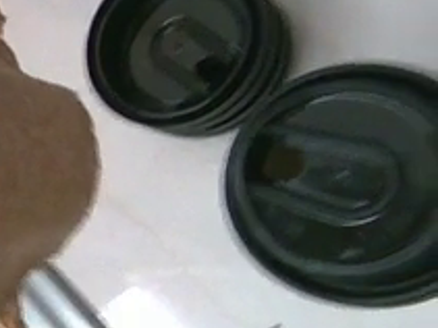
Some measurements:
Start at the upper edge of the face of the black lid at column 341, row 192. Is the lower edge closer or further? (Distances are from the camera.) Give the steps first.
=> Normal (right, down, forward): (-0.39, -0.16, -0.91)
Result: closer
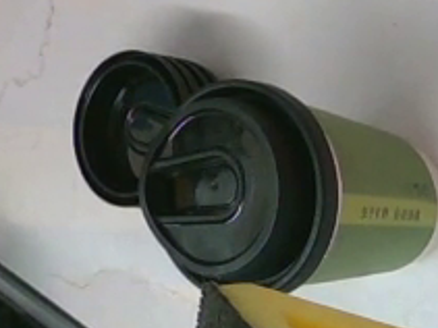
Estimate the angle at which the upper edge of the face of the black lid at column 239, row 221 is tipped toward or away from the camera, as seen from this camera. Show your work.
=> Normal (right, down, forward): (-0.69, -0.07, -0.72)
Result: away by 3 degrees
